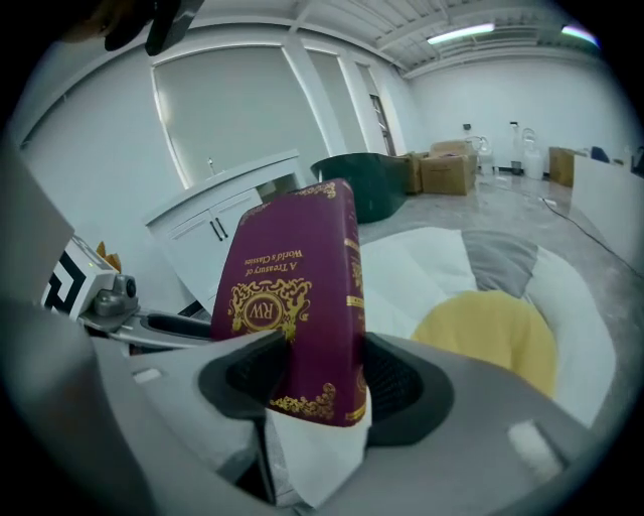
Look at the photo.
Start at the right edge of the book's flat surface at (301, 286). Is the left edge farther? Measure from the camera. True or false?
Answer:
true
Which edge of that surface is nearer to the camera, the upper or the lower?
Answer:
lower
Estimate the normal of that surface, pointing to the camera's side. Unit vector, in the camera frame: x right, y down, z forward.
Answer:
[-0.36, -0.37, -0.85]
